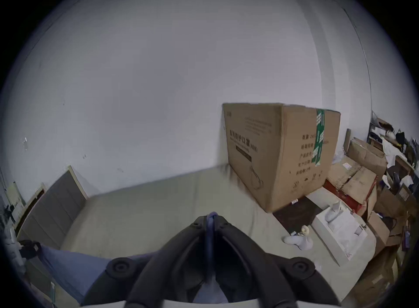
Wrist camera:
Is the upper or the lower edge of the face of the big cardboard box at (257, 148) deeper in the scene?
the lower edge
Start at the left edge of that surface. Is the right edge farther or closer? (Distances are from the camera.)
closer
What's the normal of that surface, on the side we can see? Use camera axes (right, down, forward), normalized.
[-0.97, 0.21, -0.15]
